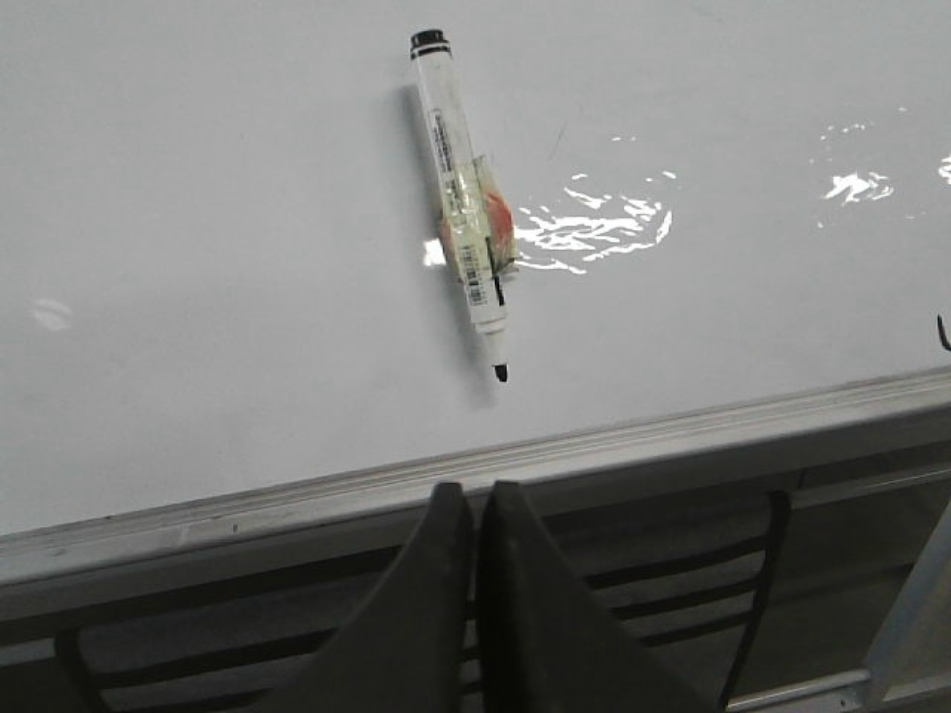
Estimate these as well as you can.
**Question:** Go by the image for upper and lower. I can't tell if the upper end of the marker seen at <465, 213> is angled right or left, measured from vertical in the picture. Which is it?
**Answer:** left

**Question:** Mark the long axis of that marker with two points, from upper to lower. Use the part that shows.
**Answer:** <425, 30> and <502, 381>

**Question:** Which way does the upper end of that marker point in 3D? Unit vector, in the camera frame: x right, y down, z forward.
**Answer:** (-0.21, -0.95, -0.21)

